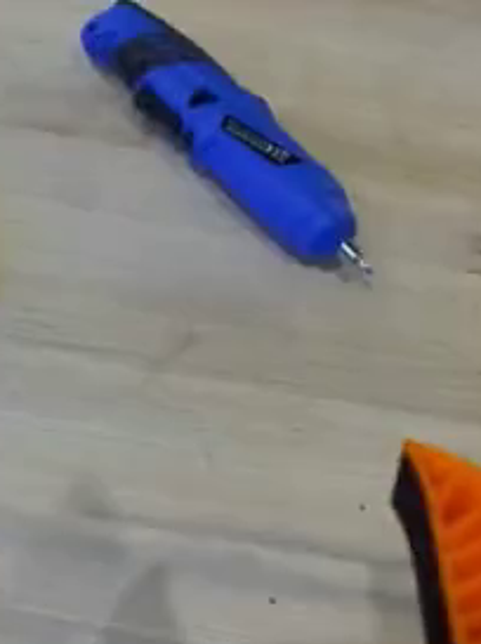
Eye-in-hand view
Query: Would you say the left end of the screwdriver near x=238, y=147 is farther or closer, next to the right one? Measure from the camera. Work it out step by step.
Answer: Ends: left x=99, y=9; right x=369, y=276
Axis, right to left (right, down, forward): [-0.68, -0.71, 0.21]
Result: farther
